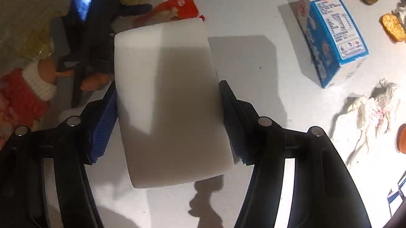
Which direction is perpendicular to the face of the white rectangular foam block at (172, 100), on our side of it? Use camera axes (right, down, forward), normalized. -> (0.08, 0.00, -1.00)
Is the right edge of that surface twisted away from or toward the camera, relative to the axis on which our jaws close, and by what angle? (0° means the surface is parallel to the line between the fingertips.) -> Toward the camera by 6 degrees
